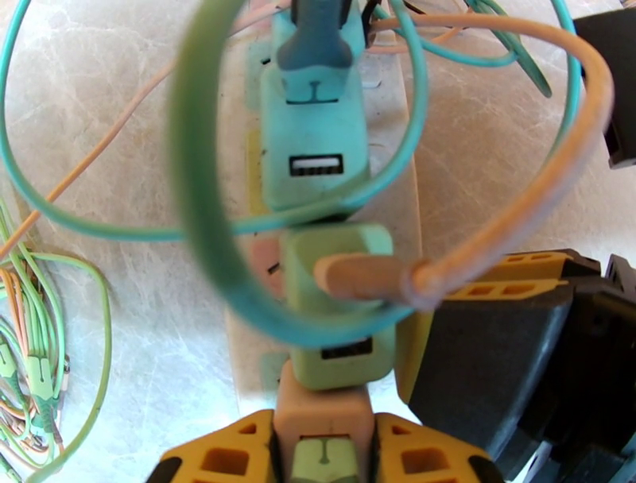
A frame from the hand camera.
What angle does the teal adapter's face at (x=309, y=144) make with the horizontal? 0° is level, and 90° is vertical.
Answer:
4°
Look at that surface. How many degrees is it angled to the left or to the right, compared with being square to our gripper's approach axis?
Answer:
2° right
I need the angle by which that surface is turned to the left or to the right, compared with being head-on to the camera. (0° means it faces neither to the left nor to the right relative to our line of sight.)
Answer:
1° right
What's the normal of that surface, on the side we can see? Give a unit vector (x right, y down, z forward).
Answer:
(0.04, 0.04, -1.00)
